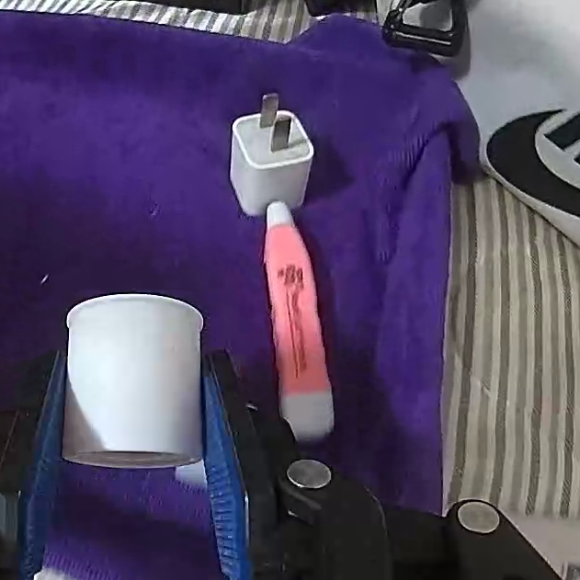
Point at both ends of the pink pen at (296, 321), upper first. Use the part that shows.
(277, 202) and (310, 441)
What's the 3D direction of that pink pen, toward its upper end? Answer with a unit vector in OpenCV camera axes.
[-0.14, -0.87, 0.48]
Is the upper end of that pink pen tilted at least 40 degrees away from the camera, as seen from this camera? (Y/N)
N
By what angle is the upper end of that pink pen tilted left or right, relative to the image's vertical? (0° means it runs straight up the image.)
left by 8 degrees
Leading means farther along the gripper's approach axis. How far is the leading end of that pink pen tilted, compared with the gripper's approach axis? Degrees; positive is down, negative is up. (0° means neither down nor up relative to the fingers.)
-39
